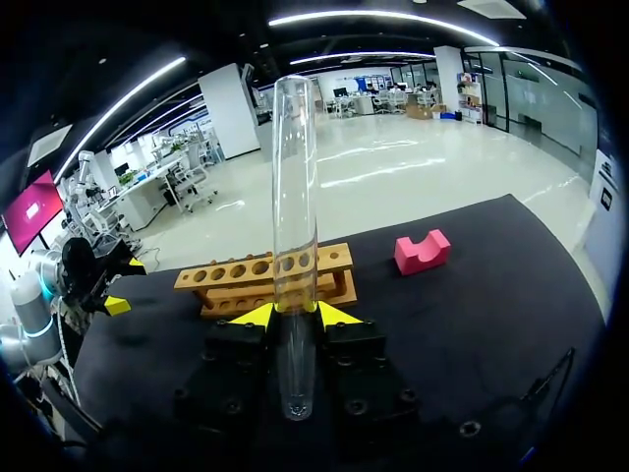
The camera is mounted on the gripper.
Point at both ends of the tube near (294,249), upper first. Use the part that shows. (296,76) and (296,420)
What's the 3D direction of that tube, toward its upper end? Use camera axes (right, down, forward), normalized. (0.00, -1.00, -0.07)
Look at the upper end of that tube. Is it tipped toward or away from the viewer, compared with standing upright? away from the viewer
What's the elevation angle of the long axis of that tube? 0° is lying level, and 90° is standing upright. 54 degrees
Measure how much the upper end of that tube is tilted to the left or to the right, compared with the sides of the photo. 0 degrees
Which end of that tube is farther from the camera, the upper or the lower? the lower end
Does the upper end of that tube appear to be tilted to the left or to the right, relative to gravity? to the right
